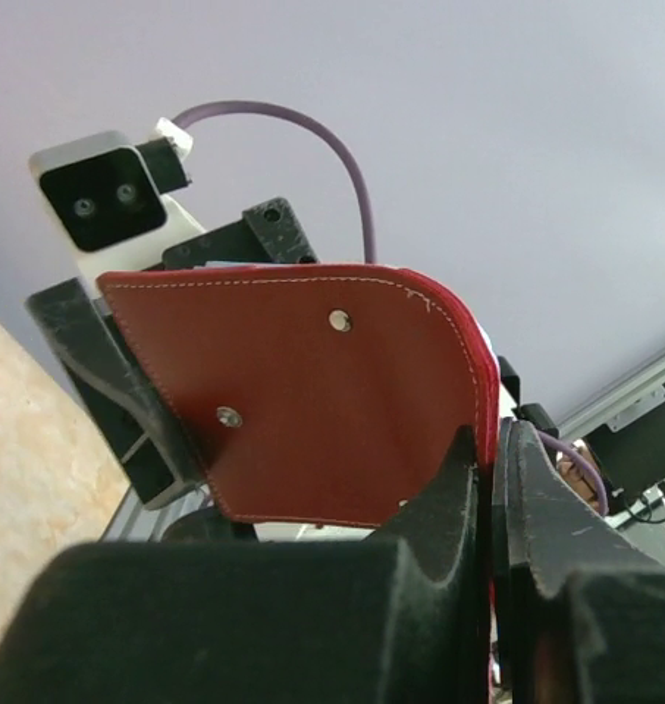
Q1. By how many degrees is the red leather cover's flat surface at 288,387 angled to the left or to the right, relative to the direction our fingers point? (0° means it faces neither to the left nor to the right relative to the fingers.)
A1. To the left by 19°.

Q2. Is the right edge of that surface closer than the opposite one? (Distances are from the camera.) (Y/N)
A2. Y

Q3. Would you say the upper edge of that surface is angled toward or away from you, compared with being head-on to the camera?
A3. Toward me.

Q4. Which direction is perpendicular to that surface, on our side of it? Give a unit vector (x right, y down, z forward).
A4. [-0.51, 0.52, -0.68]

